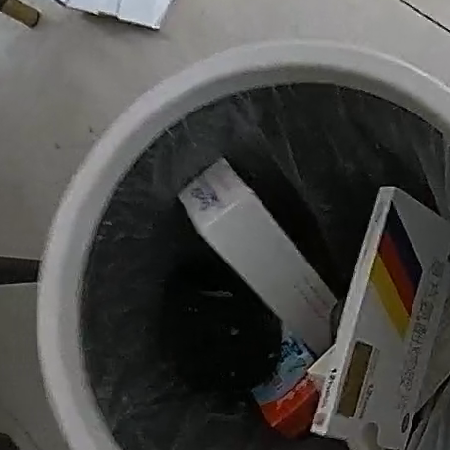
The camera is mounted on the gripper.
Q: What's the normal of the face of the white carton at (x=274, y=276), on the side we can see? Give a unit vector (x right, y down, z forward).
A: [0.28, 0.23, -0.93]
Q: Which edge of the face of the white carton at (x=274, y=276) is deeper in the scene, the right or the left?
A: Right
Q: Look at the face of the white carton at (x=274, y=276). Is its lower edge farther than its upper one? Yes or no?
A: Yes
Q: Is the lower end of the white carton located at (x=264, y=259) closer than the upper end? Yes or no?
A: No
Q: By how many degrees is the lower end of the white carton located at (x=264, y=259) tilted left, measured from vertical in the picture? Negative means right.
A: -39
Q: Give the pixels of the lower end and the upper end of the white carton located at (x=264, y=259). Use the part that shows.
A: (x=332, y=343) and (x=197, y=175)
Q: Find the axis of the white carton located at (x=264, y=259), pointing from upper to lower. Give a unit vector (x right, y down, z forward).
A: [0.59, 0.72, 0.36]
